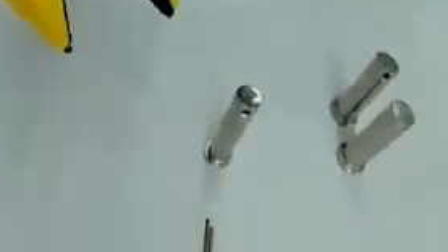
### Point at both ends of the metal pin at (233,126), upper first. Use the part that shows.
(253,88) and (212,164)

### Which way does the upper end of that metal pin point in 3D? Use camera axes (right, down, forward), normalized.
[0.26, -0.53, -0.81]

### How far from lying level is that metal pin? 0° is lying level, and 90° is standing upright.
89 deg

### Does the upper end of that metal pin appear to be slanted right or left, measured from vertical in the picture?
right

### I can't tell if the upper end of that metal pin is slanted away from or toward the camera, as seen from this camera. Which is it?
toward

